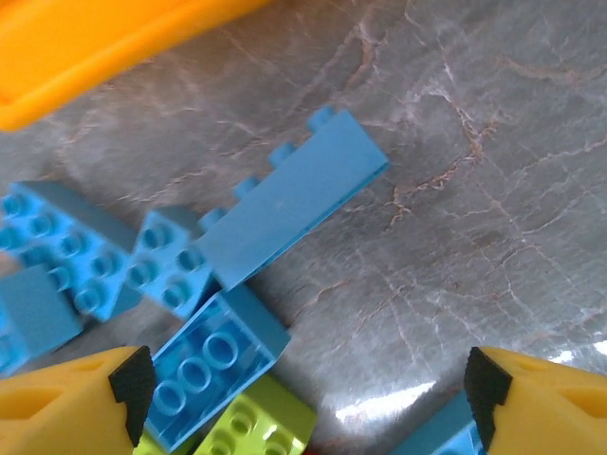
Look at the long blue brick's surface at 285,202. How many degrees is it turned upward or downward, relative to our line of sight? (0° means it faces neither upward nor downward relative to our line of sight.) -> down by 3 deg
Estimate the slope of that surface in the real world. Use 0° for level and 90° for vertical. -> 2 deg
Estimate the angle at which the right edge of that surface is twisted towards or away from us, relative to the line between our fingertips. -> towards by 16 deg
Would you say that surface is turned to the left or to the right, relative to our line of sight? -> left
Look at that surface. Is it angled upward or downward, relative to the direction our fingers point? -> up
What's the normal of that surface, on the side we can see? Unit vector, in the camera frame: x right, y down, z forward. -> [-0.29, 0.12, -0.95]
